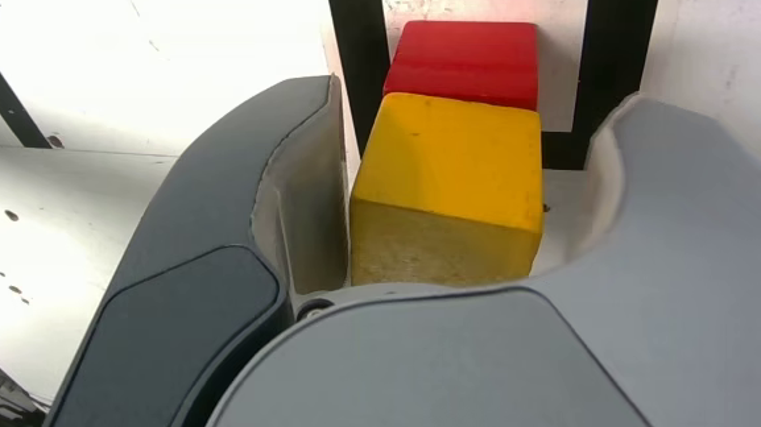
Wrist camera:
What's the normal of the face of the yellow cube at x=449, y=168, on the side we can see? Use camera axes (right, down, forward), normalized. x=-0.03, y=-0.61, z=-0.79
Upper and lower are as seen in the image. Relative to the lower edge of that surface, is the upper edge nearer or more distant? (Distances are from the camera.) More distant.
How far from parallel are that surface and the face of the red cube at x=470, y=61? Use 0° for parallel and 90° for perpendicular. 3 deg.
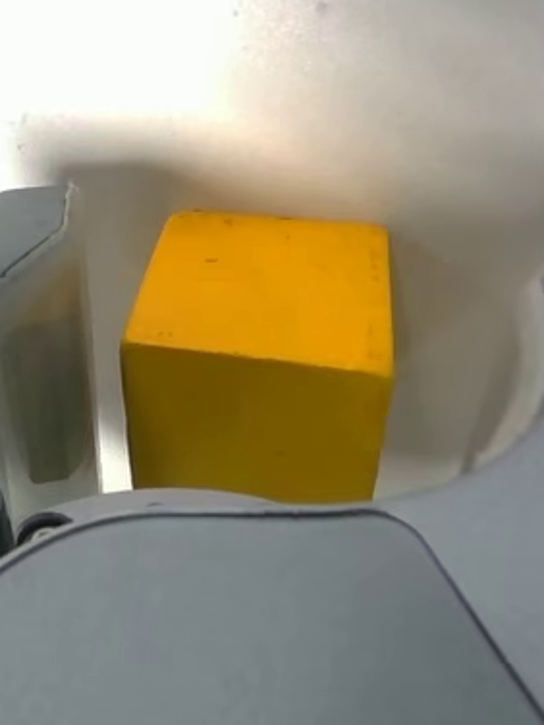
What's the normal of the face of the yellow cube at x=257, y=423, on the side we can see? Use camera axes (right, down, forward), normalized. x=-0.05, y=0.56, z=-0.83
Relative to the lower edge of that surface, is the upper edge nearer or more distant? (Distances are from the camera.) Nearer.
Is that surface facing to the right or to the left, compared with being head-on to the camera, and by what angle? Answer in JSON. {"direction": "left", "degrees": 5}
